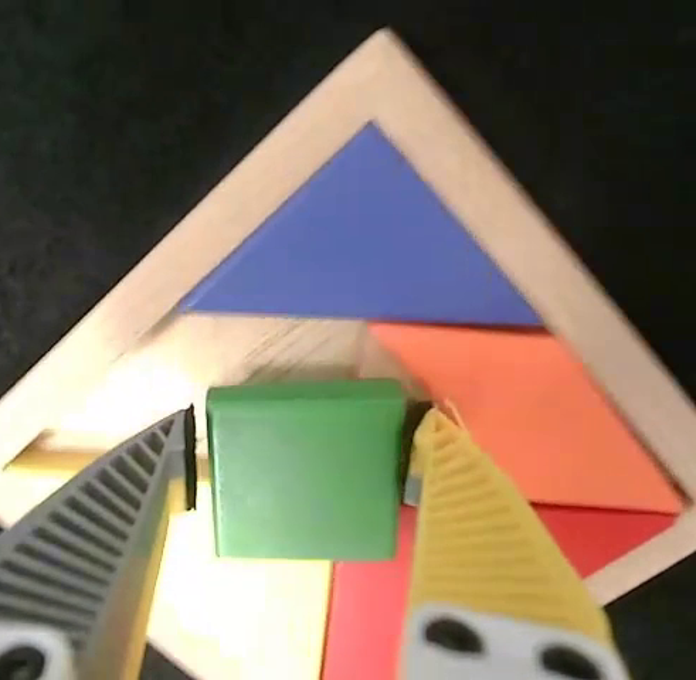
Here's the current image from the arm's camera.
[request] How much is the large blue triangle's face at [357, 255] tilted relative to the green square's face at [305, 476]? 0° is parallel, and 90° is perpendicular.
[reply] 8°.
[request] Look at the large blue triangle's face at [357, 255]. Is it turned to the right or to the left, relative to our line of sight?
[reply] Right.
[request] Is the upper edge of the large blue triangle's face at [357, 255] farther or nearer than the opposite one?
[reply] Nearer.
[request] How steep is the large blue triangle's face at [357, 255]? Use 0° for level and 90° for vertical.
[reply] 6°.
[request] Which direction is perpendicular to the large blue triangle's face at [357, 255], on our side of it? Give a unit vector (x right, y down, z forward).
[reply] (0.11, 0.45, -0.89)
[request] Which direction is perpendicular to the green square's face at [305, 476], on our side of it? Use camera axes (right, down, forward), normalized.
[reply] (0.20, 0.34, -0.92)
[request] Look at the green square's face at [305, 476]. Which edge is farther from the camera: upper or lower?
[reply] Lower.
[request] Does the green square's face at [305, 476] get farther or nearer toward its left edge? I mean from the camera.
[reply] Nearer.
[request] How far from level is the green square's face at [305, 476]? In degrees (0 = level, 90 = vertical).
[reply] 3°.
